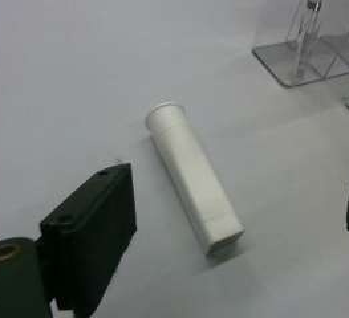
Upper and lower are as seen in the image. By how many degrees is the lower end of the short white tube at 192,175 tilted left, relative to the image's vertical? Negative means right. -26
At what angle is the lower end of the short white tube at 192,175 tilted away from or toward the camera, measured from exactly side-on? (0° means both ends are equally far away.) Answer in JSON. {"direction": "toward", "degrees": 28}
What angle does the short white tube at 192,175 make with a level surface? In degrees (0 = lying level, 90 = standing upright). 2 deg
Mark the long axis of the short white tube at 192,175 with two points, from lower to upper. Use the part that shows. 226,245 and 158,106
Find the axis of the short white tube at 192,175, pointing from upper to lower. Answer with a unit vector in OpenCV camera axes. x=0.37, y=0.78, z=-0.50
